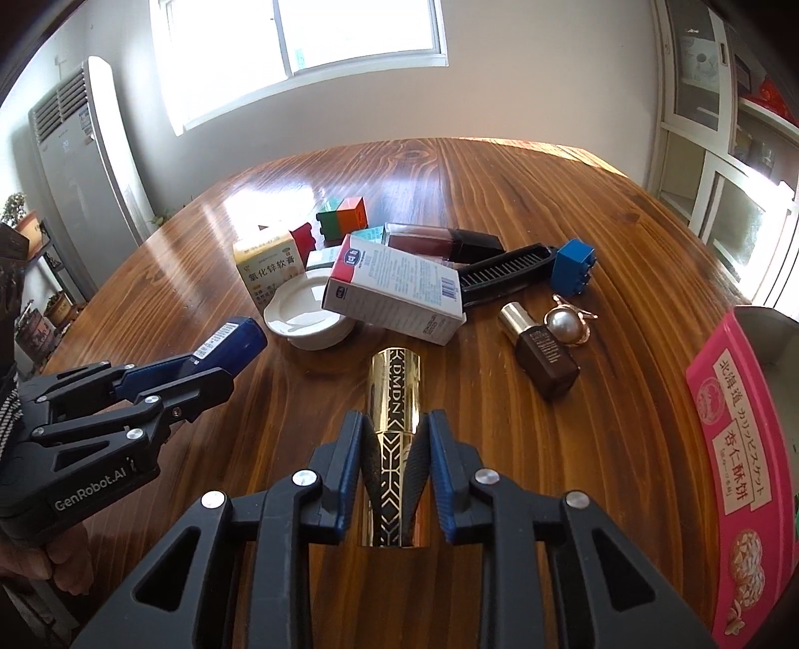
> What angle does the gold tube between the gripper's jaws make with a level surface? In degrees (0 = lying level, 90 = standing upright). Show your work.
Ends: lower (392, 546); upper (396, 347)
Axis, upper to lower (right, down, forward): x=-0.01, y=0.76, z=-0.65
Up: x=-0.10, y=-0.71, z=-0.70
Result: 5°
